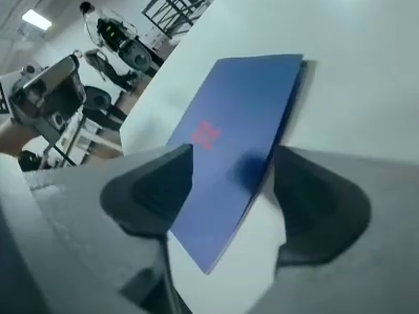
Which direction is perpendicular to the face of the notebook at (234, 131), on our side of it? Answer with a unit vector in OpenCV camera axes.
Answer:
x=-0.67, y=-0.21, z=-0.71
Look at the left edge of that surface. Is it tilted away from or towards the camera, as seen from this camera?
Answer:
Away from the camera
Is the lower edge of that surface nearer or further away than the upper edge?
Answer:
Nearer
